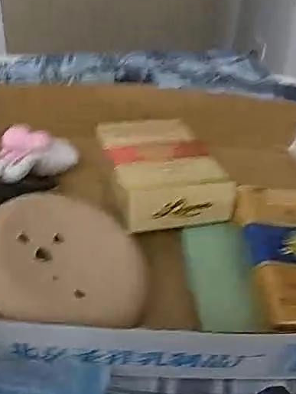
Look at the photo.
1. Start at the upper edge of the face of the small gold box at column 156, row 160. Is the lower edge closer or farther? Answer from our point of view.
Closer
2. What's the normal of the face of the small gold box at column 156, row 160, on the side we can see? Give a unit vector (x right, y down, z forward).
x=0.03, y=-0.85, z=-0.53
